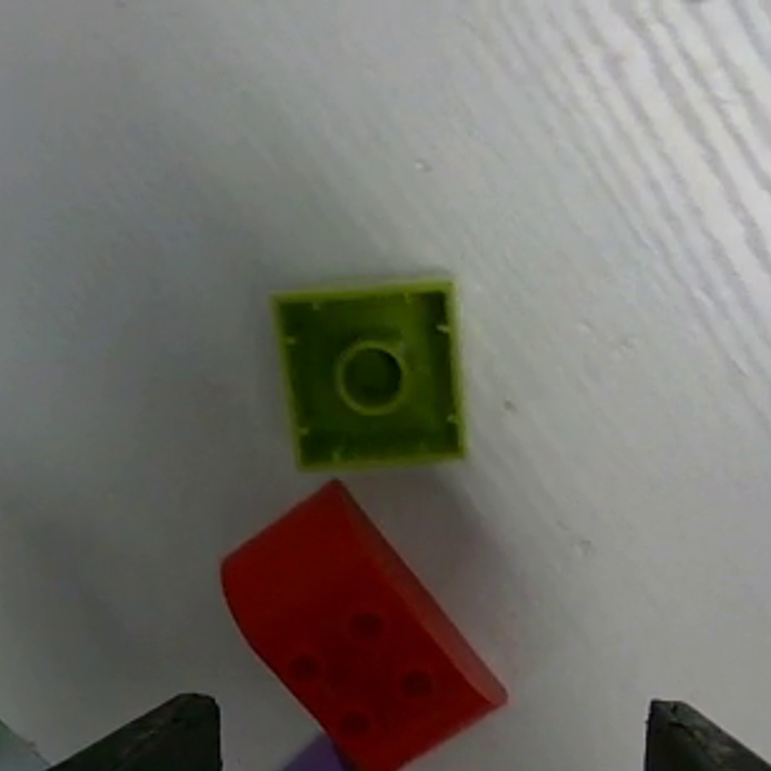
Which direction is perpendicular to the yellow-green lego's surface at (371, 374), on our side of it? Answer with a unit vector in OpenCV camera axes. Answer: (-0.10, 0.24, -0.97)
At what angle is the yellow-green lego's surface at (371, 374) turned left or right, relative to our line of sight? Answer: left by 7°
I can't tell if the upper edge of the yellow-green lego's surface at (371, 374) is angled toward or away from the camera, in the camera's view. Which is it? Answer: toward
